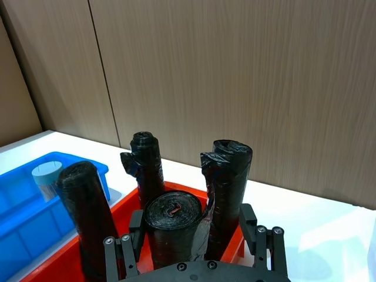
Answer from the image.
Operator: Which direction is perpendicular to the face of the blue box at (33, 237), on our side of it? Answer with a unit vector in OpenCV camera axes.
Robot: x=0.88, y=0.20, z=-0.44
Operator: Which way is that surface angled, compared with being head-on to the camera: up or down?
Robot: Down.
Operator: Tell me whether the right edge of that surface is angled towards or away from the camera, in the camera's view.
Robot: Away from the camera.
